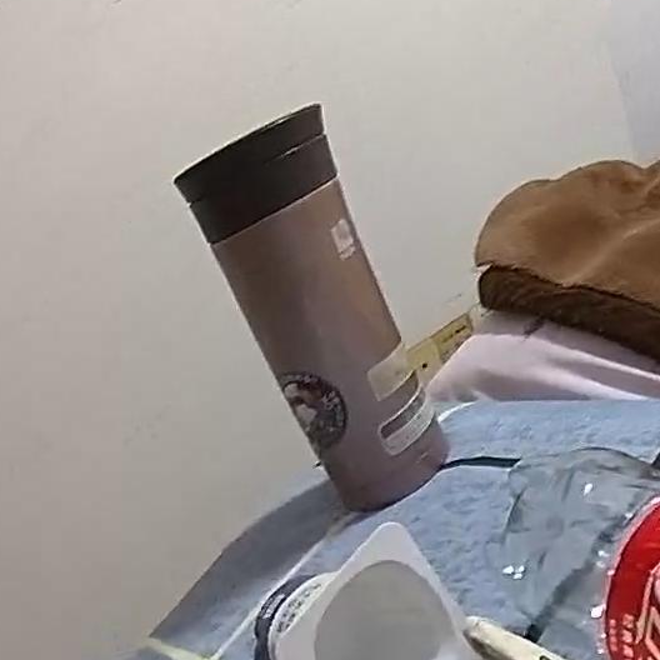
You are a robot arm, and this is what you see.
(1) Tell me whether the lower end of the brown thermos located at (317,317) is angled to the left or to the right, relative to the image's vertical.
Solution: right
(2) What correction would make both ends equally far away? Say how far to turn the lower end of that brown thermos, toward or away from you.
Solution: turn it 11 degrees toward me
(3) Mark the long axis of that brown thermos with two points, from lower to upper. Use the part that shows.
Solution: (402,498) and (247,134)
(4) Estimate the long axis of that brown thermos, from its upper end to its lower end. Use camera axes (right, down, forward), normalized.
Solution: (0.43, 0.88, 0.20)
